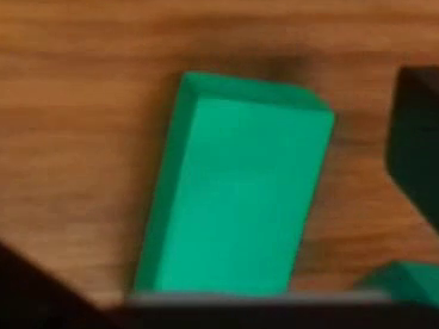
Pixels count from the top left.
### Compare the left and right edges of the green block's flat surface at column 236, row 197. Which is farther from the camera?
right

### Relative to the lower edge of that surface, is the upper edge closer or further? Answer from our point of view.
closer

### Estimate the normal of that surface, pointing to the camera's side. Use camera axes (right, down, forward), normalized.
x=0.23, y=0.41, z=-0.88

